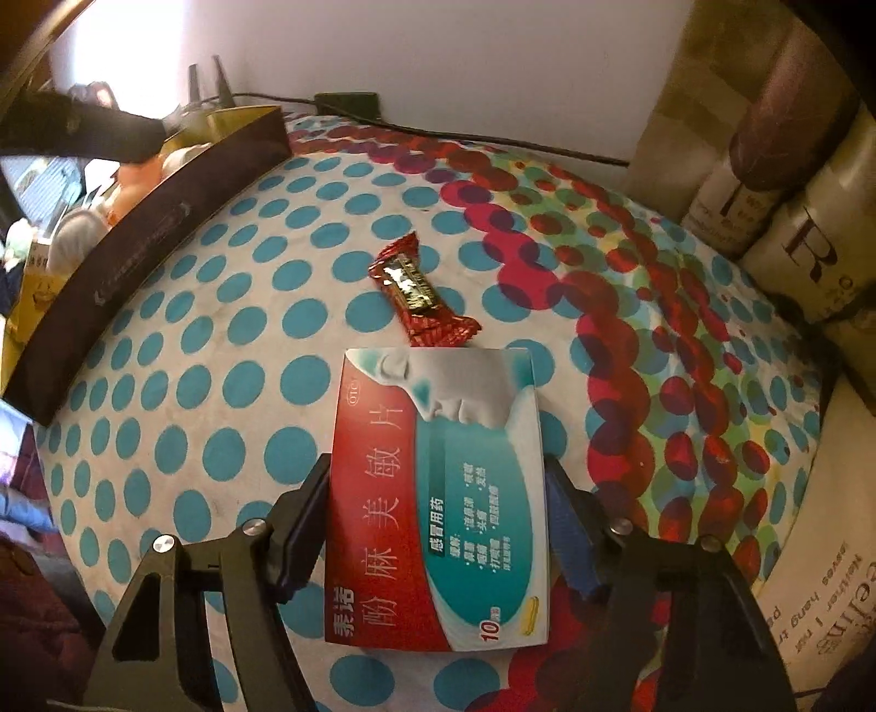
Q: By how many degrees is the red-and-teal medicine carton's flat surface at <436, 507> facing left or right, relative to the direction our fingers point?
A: Right by 1 deg
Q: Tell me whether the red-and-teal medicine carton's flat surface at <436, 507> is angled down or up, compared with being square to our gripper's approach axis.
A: Up
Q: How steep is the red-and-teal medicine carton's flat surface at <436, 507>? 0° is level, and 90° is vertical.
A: 2 deg
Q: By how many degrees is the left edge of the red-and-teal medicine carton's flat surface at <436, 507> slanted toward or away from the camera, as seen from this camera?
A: Toward by 1 deg
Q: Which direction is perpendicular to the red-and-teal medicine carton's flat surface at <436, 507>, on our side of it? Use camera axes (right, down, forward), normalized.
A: (0.02, -0.53, -0.85)
